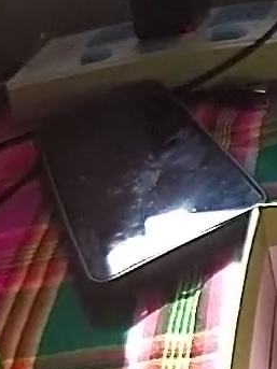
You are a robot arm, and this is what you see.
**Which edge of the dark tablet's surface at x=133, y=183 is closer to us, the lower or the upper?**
the lower edge

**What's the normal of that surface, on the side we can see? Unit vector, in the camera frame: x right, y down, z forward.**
[-0.28, -0.83, -0.49]

